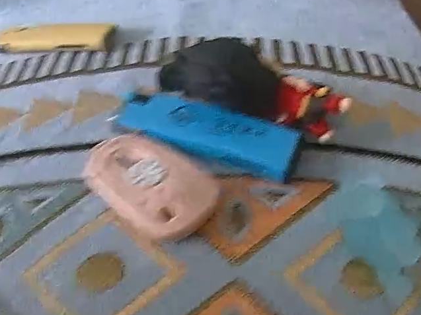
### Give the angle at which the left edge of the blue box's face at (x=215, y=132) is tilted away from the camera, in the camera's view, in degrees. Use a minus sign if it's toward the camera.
5

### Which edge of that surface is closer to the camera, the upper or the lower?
the lower edge

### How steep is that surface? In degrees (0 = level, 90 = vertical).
14°

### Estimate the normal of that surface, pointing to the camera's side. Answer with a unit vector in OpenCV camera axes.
(-0.08, -0.47, -0.88)

